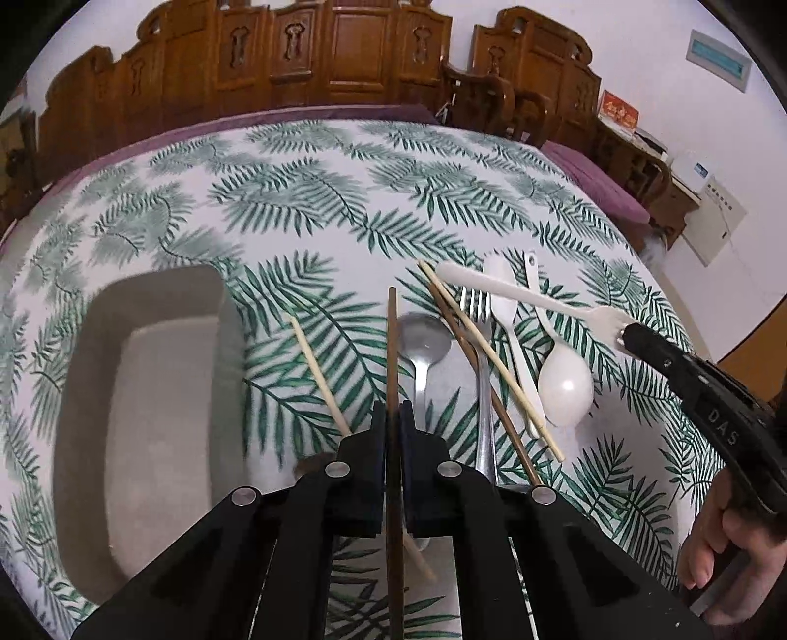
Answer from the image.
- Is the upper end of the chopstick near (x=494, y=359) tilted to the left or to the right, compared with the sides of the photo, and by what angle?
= left by 36°
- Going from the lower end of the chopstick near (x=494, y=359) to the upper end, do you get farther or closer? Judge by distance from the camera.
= farther
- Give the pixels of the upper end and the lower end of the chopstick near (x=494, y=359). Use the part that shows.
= (x=418, y=260) and (x=563, y=461)
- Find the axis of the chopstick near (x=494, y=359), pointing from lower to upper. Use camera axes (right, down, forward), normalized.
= x=-0.49, y=-0.74, z=0.46
